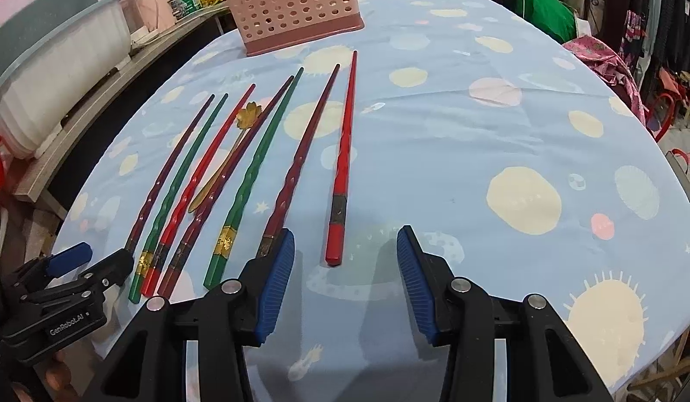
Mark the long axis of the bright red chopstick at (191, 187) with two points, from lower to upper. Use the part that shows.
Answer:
(145, 297) and (254, 84)
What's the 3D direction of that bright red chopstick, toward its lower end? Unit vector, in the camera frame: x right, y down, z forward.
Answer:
x=-0.10, y=0.81, z=-0.58
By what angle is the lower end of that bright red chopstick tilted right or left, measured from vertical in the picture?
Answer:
27° left
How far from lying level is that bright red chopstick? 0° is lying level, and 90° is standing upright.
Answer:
1°
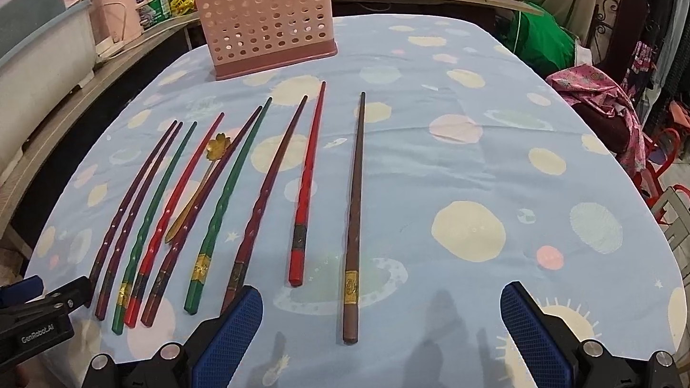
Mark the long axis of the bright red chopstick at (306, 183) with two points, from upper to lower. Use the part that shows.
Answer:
(324, 81) and (295, 286)
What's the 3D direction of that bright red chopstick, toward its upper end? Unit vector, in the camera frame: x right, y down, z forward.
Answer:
x=0.01, y=-0.73, z=0.69
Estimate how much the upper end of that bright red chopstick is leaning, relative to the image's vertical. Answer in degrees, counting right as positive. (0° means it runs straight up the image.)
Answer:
8
